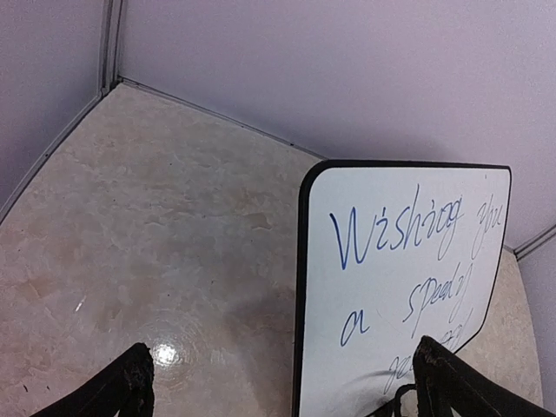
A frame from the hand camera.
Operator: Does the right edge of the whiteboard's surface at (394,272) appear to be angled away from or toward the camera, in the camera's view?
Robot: Away from the camera
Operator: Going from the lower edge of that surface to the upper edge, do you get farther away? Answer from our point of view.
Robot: No
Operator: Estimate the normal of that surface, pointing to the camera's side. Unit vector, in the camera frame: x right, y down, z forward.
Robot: [0.49, 0.17, -0.85]
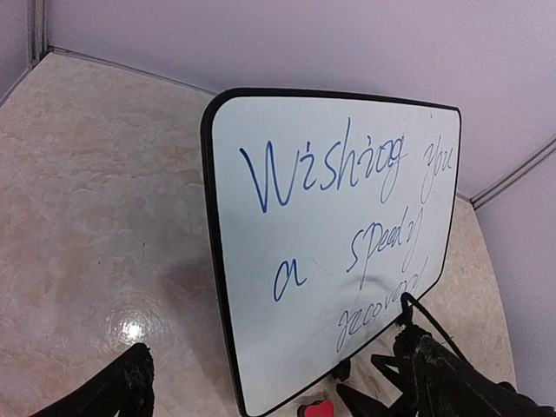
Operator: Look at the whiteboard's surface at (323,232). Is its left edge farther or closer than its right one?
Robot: Closer
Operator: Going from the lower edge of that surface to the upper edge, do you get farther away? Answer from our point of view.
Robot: No
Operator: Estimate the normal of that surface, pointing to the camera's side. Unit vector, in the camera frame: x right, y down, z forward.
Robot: [0.62, 0.22, -0.75]
